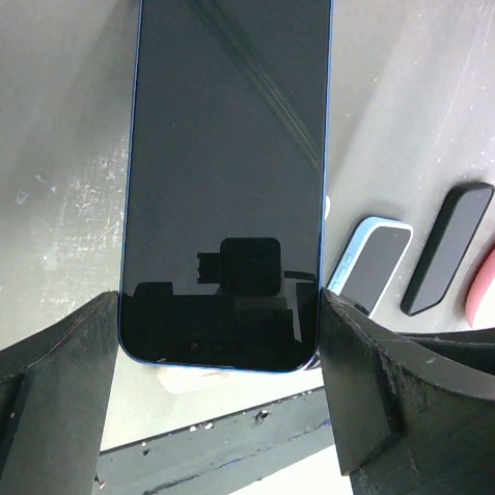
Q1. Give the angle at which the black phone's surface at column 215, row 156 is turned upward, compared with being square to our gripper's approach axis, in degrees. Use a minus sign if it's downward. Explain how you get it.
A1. Normal (right, down, forward): x=0.07, y=0.07, z=-0.99
Fingers: x=-0.04, y=-0.76, z=0.65
Result: 46

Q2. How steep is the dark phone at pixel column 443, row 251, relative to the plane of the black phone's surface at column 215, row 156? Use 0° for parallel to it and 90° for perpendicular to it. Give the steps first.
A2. Ends: lower column 412, row 316; upper column 477, row 180
Axis, upper to lower (right, down, forward): x=-0.20, y=0.88, z=0.44
Other normal: x=0.07, y=0.07, z=-0.99
Result: 23 degrees

